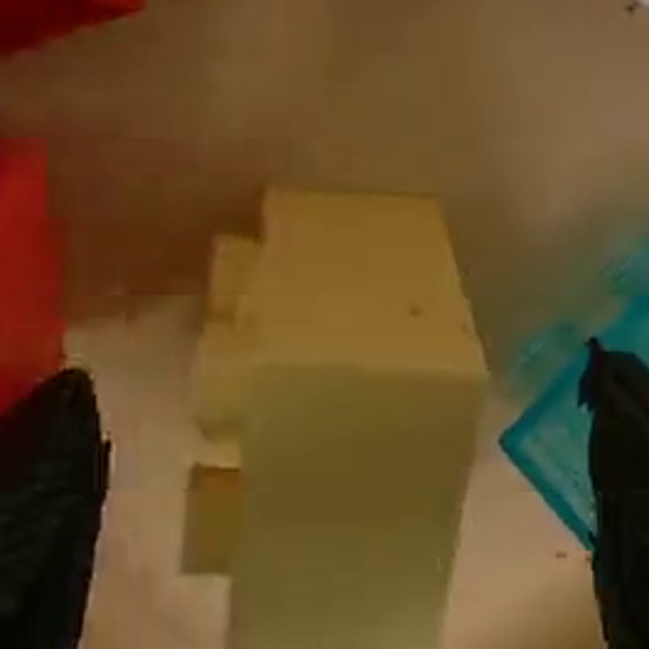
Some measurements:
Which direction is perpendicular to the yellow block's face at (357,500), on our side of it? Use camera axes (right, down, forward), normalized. x=0.04, y=0.54, z=-0.84
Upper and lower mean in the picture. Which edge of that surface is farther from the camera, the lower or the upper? lower
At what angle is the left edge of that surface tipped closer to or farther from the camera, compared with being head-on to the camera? closer by 6°
